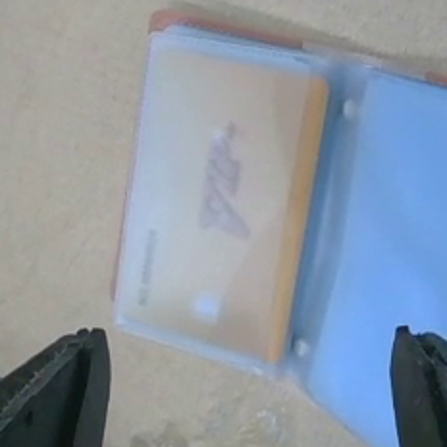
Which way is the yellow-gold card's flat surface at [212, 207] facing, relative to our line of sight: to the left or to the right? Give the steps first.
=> Normal (right, down, forward): x=-0.44, y=0.17, z=-0.88
Result: left
